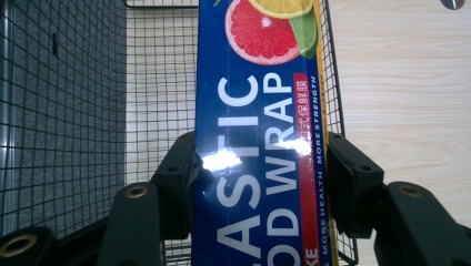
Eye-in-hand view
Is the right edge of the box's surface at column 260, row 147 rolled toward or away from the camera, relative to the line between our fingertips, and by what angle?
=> 3° toward the camera
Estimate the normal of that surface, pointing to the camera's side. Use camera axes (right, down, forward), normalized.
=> [-0.05, -0.20, -0.98]
